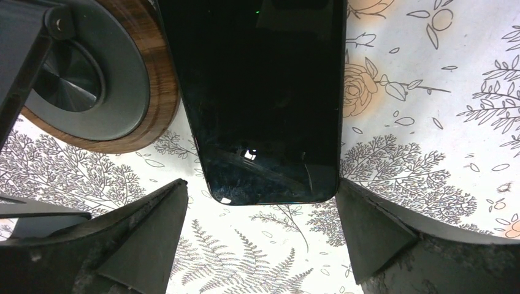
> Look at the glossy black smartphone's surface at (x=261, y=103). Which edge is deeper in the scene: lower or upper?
lower
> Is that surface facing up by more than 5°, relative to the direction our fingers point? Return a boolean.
true
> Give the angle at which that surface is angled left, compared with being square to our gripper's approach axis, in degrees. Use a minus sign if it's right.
4
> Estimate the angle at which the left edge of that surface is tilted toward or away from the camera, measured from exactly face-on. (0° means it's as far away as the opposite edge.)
5° away
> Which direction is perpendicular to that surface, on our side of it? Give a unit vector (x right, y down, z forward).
[-0.08, 0.51, -0.86]
